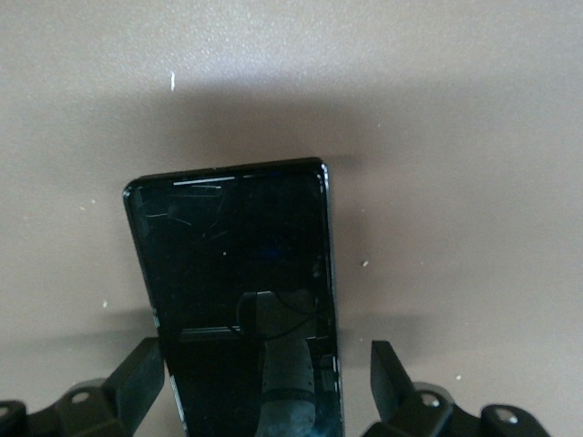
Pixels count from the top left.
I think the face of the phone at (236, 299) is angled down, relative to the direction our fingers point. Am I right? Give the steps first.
Normal (right, down, forward): (0.02, 0.29, -0.96)
Fingers: (0.00, -0.11, 0.99)
Result: yep
